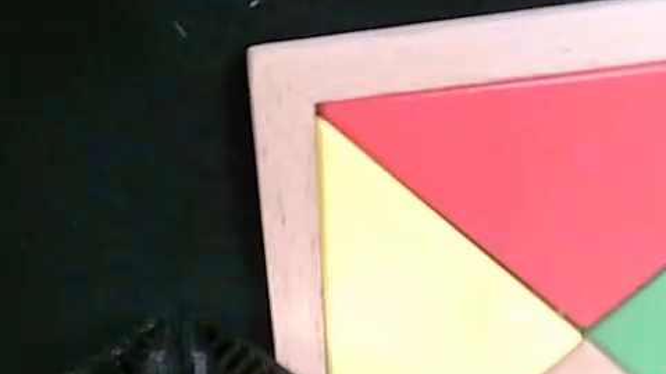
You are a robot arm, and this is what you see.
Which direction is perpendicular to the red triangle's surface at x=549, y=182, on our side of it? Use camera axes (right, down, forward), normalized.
x=0.13, y=0.36, z=-0.92
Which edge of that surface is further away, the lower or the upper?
lower
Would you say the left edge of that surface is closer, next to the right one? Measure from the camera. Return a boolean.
true
